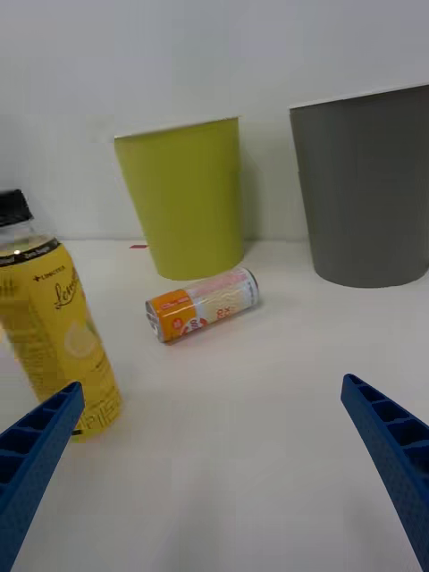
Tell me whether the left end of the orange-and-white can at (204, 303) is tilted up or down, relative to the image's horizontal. down
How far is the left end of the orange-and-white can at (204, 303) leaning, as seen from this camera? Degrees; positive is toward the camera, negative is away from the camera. 21
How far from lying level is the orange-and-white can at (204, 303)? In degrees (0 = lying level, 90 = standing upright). 1°
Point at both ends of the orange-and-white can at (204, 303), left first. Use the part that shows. (150, 324) and (257, 284)
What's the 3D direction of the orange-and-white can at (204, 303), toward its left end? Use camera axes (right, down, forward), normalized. (-0.87, 0.31, -0.39)
